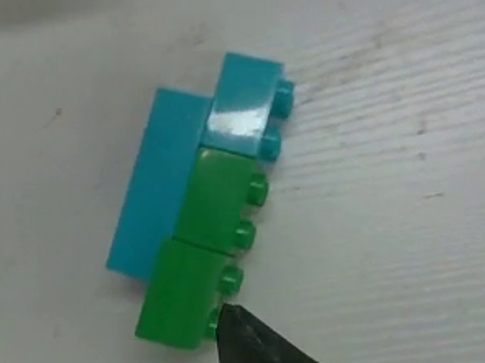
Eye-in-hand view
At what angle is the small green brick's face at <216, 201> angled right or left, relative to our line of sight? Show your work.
Normal (right, down, forward): [-0.05, -0.18, -0.98]
Result: Left by 5 deg
